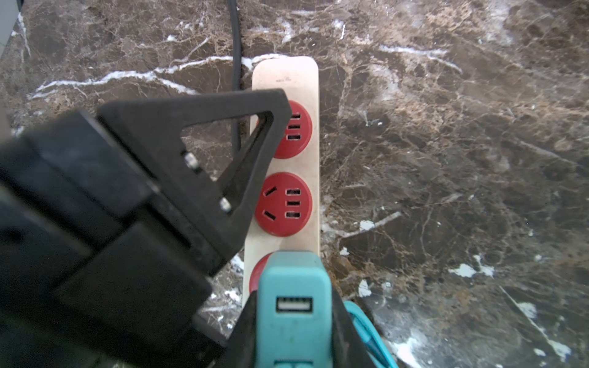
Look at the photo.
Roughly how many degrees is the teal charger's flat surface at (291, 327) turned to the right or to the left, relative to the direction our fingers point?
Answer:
to the left by 1 degree
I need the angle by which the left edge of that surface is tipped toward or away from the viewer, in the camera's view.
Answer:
away from the viewer by 1 degree
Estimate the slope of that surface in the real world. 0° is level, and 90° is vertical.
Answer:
9 degrees
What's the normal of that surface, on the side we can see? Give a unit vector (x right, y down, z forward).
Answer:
(-0.01, -0.18, -0.98)
